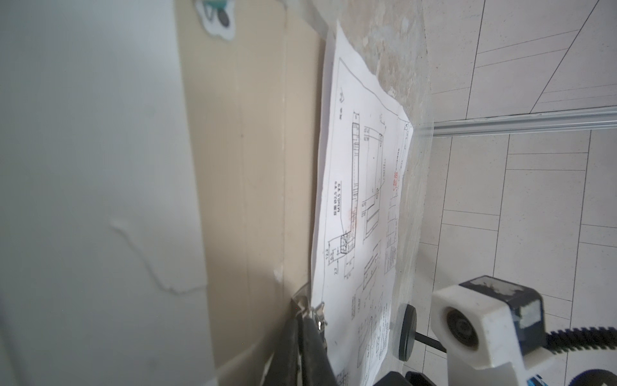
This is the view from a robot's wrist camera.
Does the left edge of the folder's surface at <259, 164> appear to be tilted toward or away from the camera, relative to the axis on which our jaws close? Toward.
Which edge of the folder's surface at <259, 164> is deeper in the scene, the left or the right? Right.
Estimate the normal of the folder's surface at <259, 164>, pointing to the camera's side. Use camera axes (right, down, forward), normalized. x=0.82, y=0.10, z=-0.56
